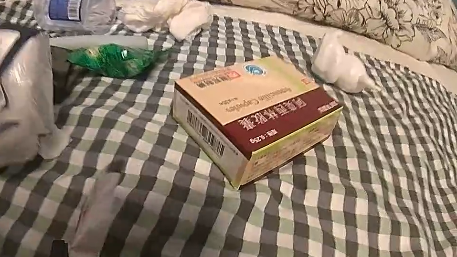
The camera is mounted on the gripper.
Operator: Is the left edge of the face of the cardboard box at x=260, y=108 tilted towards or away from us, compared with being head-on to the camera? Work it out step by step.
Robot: Normal (right, down, forward): x=0.19, y=-0.75, z=-0.63
Result: towards
